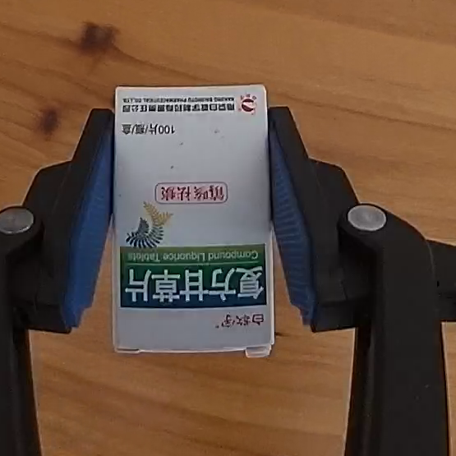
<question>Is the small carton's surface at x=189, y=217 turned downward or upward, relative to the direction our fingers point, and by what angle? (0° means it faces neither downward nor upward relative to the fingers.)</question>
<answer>44 degrees up.</answer>
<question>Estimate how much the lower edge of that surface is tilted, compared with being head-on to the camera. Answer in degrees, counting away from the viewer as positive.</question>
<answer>-3</answer>
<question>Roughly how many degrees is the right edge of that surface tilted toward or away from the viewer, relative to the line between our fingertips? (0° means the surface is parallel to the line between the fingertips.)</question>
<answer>3 degrees away.</answer>
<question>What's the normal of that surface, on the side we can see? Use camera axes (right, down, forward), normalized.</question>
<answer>x=0.13, y=-0.03, z=-0.99</answer>
